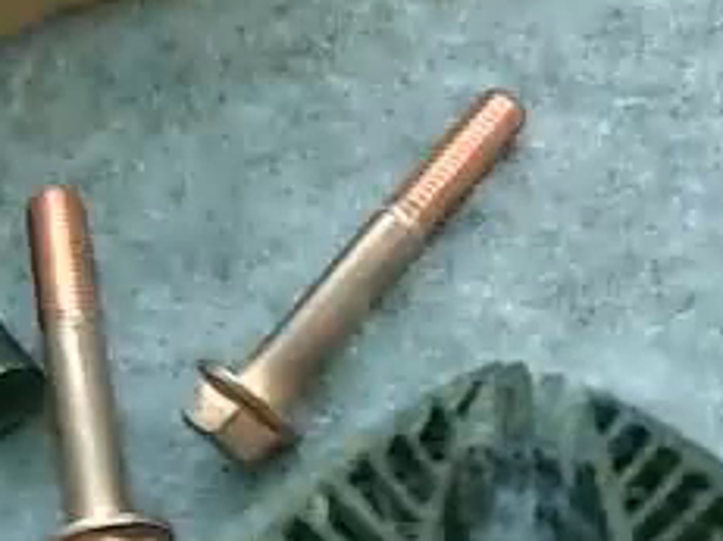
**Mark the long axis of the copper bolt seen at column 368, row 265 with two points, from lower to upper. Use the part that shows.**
column 215, row 446 and column 512, row 96

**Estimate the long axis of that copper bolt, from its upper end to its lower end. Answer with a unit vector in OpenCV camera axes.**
x=-0.62, y=0.75, z=-0.21

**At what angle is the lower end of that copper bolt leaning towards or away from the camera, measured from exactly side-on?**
Towards the camera by 13°.

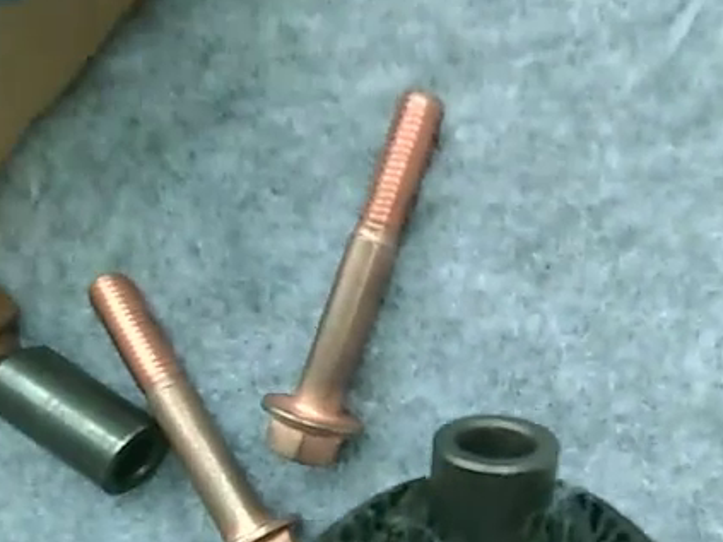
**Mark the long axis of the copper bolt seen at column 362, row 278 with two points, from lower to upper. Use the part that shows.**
column 295, row 460 and column 428, row 93

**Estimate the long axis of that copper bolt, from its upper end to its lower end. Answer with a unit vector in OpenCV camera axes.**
x=-0.34, y=0.94, z=0.02

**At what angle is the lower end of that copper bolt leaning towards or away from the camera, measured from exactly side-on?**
Away from the camera by 2°.

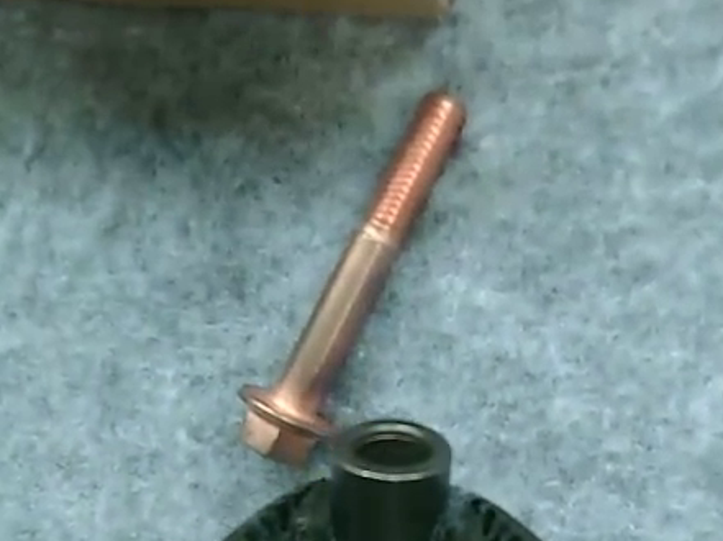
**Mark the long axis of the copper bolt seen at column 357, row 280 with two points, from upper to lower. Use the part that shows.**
column 452, row 97 and column 265, row 456

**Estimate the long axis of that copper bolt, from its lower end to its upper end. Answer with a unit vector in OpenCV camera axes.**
x=0.47, y=-0.88, z=0.05

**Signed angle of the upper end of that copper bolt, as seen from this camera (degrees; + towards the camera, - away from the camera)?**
-2

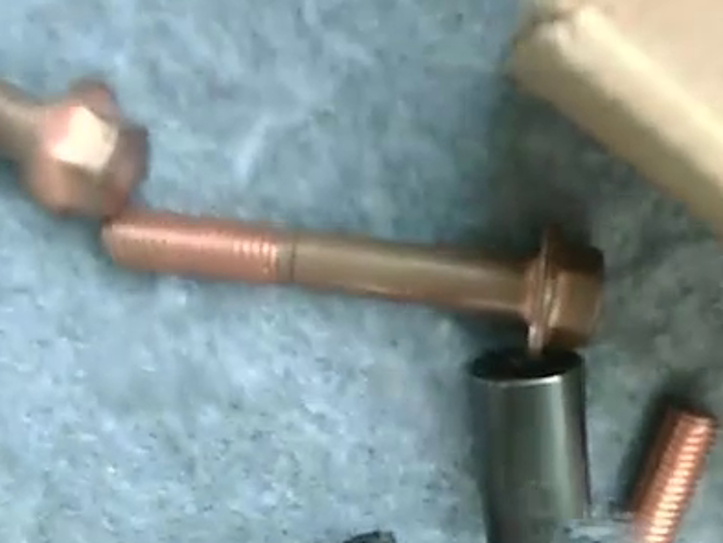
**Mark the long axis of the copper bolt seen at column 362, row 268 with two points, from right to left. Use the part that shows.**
column 599, row 301 and column 103, row 232

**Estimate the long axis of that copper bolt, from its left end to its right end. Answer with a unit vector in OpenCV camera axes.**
x=0.97, y=0.12, z=-0.20

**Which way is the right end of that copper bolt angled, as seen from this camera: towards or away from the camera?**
Towards the camera.

